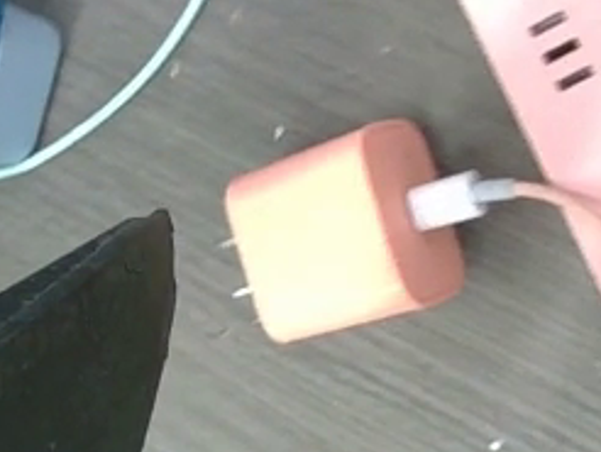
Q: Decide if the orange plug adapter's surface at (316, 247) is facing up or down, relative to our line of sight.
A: Down.
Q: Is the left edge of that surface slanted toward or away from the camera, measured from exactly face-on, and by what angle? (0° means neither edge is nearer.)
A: 37 deg away.
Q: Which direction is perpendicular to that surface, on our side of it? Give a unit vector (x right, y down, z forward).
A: [-0.59, 0.21, -0.78]
